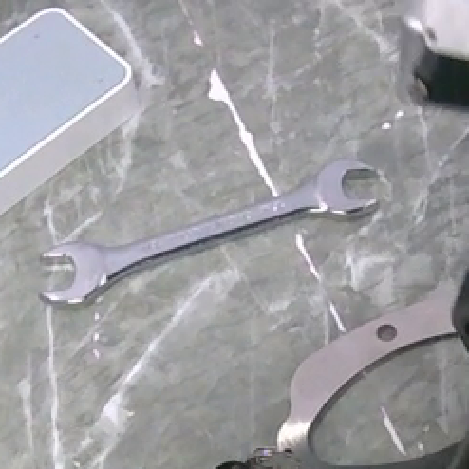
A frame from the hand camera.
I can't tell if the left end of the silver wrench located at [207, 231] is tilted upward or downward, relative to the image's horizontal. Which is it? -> Down.
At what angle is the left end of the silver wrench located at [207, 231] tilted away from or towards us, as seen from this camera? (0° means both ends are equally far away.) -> Towards by 6 degrees.
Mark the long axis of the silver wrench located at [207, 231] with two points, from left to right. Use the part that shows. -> [37, 286] and [376, 177]
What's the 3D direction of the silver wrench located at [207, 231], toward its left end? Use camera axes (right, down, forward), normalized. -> x=-0.94, y=0.30, z=-0.13
